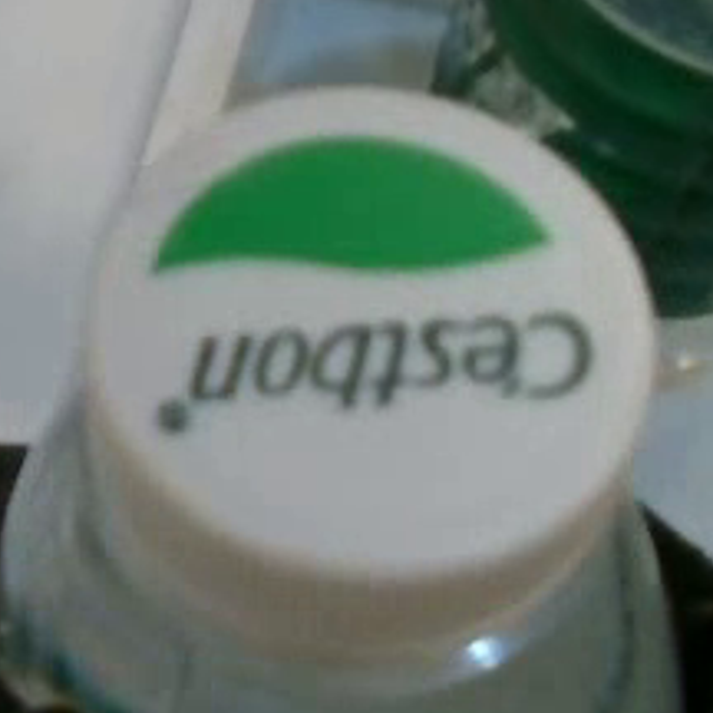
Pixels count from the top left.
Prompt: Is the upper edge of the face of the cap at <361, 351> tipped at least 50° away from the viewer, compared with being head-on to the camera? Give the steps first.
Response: Normal (right, down, forward): [0.03, -0.54, -0.84]
Result: No.

